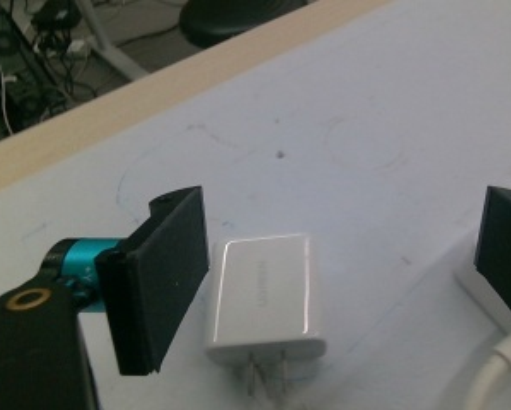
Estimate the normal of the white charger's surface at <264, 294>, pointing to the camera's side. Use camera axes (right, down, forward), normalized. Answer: (-0.12, -0.60, -0.79)
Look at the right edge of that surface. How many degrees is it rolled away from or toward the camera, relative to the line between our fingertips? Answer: 0 degrees
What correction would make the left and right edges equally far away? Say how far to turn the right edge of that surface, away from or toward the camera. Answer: Turn it 7 degrees away from the camera
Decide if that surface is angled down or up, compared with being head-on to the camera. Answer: Up
